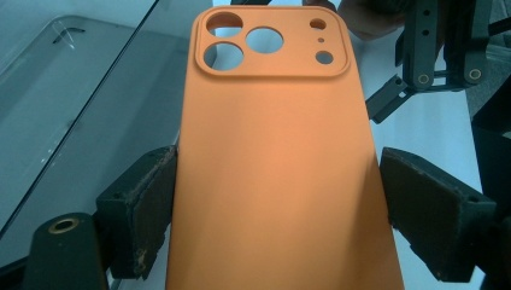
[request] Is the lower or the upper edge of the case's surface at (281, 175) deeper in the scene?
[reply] the upper edge
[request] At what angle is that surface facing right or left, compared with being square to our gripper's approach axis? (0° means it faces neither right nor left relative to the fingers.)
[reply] right by 3°
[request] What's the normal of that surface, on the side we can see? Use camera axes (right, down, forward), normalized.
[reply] x=0.04, y=-0.38, z=-0.92
